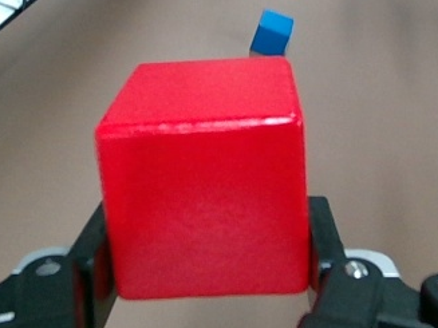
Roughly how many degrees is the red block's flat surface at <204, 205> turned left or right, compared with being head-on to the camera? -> 5 deg left
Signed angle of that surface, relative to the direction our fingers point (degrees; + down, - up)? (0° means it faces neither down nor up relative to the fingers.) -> 9
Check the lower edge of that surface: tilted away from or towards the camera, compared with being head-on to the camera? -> away from the camera
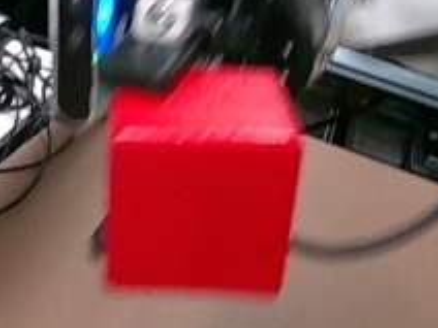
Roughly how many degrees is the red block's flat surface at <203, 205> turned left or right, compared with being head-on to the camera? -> 3 deg right
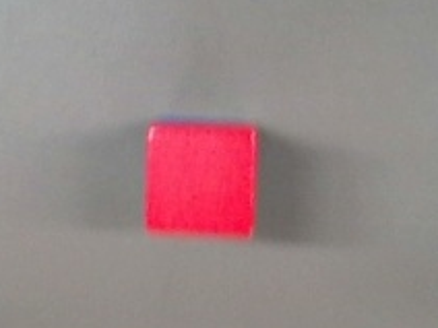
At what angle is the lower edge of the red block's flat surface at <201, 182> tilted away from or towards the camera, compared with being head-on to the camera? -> 2 deg away from the camera
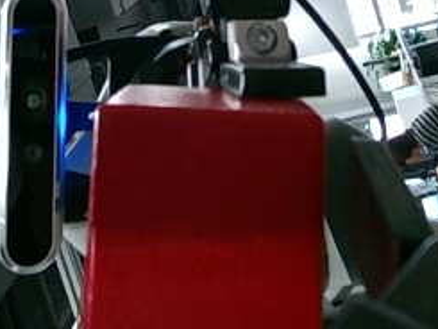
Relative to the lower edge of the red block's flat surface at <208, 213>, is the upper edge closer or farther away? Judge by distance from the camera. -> closer
